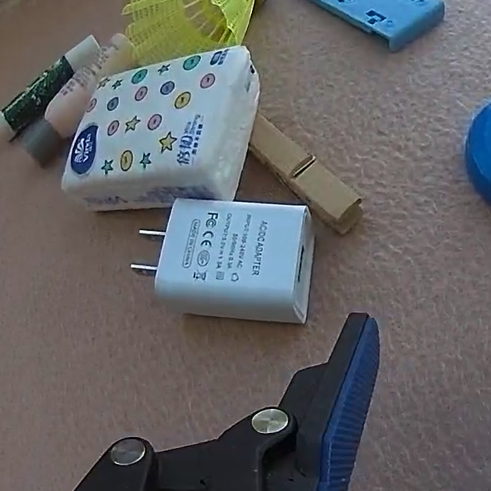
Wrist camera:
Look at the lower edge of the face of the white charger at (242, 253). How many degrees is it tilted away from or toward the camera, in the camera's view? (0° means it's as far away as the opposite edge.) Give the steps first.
Normal (right, down, forward): [-0.26, -0.40, -0.88]
Result: Toward the camera by 23°.
